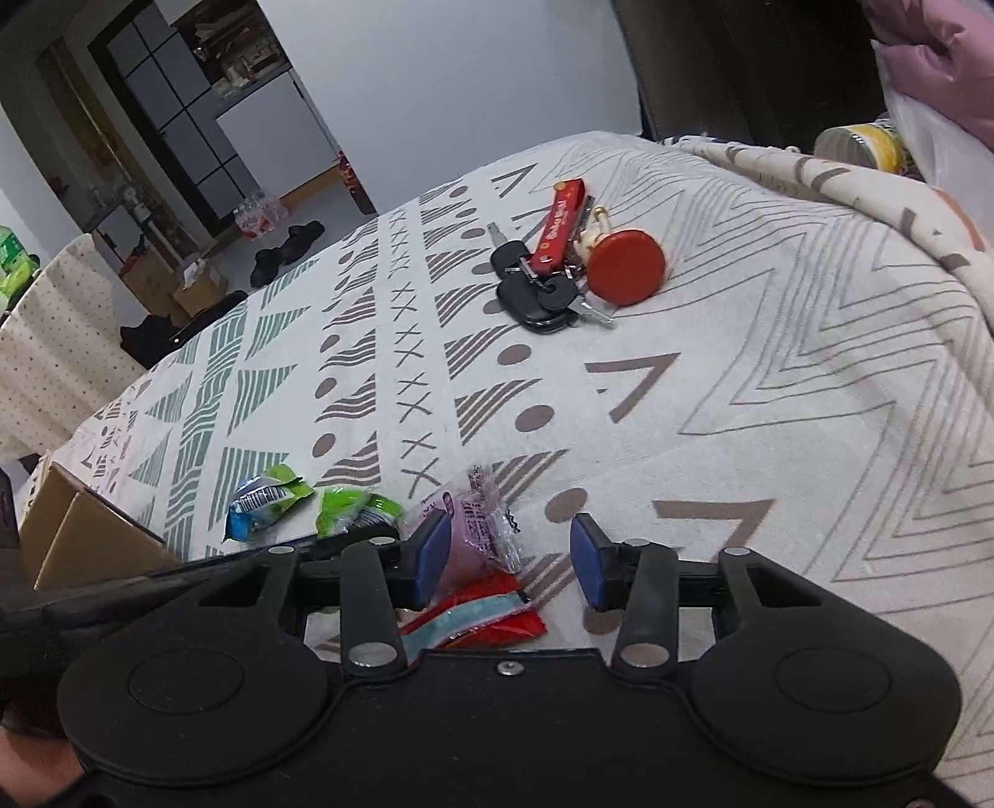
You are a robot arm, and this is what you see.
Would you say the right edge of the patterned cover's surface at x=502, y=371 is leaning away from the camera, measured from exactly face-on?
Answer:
no
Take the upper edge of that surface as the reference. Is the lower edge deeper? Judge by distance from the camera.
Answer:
no
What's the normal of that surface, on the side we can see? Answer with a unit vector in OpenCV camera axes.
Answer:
(-0.38, -0.58, -0.72)
